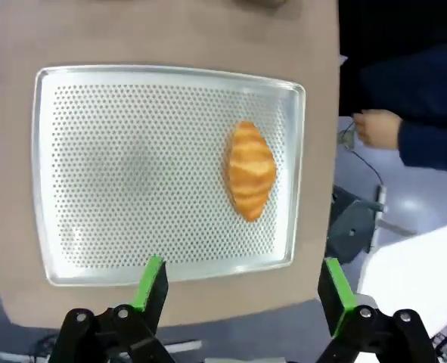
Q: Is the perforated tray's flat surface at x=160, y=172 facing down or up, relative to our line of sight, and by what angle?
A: down by 7 degrees
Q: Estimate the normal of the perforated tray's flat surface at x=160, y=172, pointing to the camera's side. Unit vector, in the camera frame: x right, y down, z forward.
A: [0.31, 0.15, -0.94]
